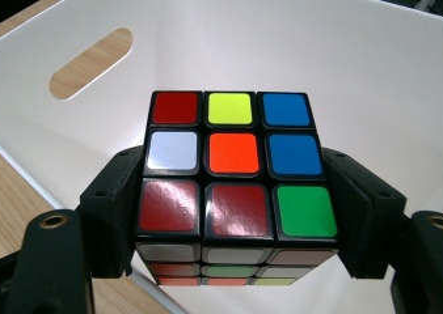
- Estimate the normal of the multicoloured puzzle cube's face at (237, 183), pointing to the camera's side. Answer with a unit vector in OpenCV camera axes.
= [0.05, -0.55, -0.83]
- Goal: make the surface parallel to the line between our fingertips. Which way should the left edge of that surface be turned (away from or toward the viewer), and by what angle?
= 0°
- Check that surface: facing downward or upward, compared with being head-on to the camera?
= up
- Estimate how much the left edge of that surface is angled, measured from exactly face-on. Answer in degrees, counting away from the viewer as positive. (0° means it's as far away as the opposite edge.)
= -7
